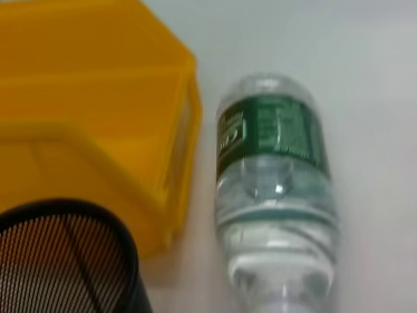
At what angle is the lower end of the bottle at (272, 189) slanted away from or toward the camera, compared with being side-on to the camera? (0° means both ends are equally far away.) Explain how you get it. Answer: Ends: lower (288, 312); upper (258, 74)
Axis, upper to lower (right, down, forward): x=0.01, y=0.75, z=-0.66
Result: 40 degrees toward
